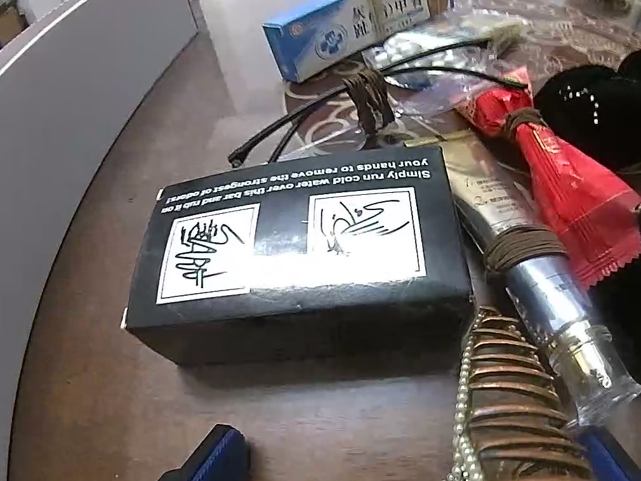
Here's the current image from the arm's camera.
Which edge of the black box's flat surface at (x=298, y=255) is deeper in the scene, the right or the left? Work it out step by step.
Normal (right, down, forward): [-0.20, -0.56, -0.80]
Result: Left.
